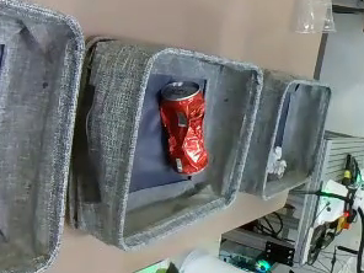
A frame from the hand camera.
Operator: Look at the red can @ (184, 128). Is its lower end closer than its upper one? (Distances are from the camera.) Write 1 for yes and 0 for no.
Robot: 0
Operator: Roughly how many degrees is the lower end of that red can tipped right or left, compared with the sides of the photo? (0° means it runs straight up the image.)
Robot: 7 deg right
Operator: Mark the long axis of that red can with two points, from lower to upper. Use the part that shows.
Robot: (190, 174) and (178, 82)
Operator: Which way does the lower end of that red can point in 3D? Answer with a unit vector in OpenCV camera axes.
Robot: (0.12, 0.86, 0.49)
